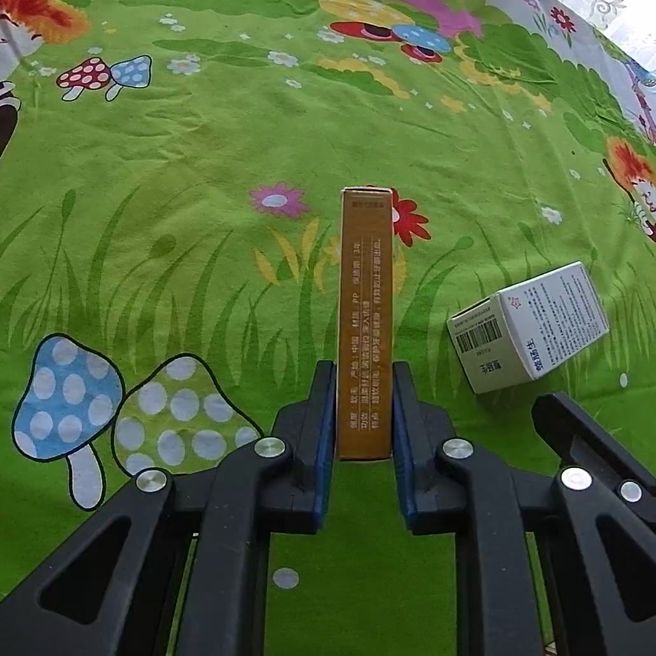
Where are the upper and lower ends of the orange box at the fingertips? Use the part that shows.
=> 367,186 and 364,461
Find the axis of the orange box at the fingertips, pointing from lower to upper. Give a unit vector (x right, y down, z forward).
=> x=0.03, y=-0.99, z=0.15
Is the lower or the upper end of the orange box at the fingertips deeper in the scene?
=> the upper end
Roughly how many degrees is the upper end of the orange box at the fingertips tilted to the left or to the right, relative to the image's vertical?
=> to the right by 1 degree
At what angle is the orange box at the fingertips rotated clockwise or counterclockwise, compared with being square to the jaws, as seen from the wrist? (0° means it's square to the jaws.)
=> clockwise by 1 degree
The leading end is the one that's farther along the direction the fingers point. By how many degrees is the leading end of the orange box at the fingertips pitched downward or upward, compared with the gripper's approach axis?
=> upward by 58 degrees
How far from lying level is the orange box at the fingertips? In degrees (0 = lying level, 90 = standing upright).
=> 8 degrees
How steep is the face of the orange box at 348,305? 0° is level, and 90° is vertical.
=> 18 degrees
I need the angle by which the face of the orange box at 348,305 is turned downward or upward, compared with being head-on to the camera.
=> upward by 12 degrees
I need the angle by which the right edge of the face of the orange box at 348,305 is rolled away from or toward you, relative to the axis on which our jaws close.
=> away from me by 3 degrees
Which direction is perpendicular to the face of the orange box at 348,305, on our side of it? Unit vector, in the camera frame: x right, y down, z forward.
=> x=-0.02, y=-0.14, z=-0.99
